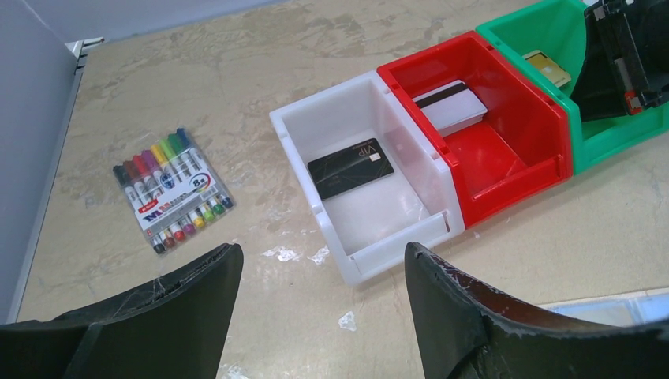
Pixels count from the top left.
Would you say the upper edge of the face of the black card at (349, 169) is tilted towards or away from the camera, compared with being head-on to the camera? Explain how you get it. Normal (right, down, forward): x=-0.14, y=-0.47, z=-0.87
Result: Away.
